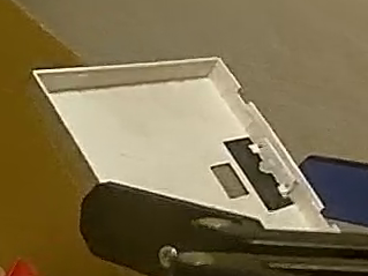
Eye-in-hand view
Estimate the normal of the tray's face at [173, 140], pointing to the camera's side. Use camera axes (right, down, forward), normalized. [0.60, -0.59, -0.54]
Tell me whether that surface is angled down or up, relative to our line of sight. up
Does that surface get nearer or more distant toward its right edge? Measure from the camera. more distant
